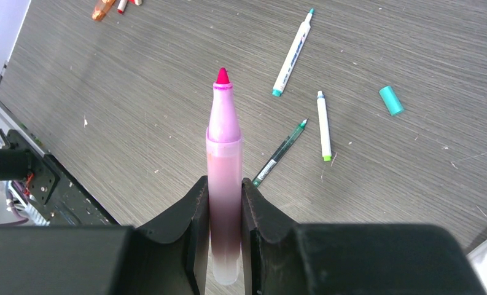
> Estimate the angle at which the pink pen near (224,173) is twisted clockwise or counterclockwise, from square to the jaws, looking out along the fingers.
Counterclockwise by 1°.
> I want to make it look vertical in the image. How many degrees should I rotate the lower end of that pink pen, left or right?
Turn it left by 1°.
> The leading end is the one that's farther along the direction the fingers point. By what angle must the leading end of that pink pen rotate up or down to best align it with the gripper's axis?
Turn it down by 62°.
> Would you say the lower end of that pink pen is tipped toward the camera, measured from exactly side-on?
No.
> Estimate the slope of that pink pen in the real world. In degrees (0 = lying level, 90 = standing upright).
24°.
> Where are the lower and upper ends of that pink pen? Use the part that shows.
(227,284) and (222,67)
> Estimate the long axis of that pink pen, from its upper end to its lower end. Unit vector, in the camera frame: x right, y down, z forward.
[0.00, 0.93, 0.37]
